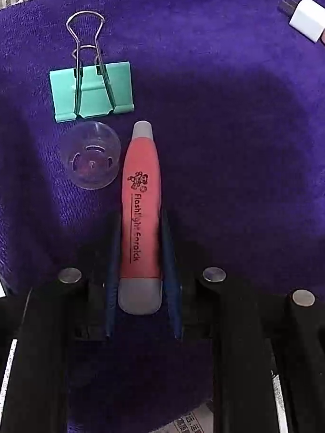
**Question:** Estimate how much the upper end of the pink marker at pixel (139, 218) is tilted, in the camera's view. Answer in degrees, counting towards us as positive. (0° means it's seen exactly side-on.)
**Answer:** -18

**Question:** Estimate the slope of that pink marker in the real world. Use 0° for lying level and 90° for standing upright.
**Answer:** 3°

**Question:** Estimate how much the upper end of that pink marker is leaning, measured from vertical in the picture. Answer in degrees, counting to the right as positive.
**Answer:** 1

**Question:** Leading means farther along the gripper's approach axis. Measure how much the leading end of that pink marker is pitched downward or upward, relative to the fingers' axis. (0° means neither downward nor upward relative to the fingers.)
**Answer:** Up by 45°

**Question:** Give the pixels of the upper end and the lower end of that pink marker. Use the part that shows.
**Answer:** (140, 121) and (139, 314)

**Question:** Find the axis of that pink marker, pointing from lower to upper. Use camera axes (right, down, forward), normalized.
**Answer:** x=-0.02, y=-0.96, z=0.28

